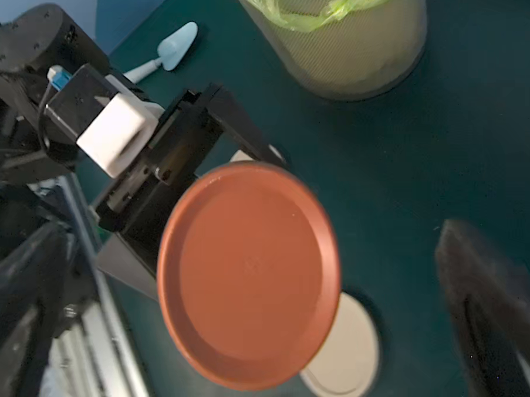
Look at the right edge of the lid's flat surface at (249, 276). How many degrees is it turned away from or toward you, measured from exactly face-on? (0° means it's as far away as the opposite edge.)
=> 3° away.
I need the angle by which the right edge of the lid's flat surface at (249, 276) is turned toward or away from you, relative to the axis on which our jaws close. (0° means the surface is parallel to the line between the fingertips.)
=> 2° away.
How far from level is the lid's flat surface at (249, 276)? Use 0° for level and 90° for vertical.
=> 34°.
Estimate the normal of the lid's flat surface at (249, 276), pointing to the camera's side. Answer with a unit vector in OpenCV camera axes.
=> x=0.09, y=0.06, z=-0.99
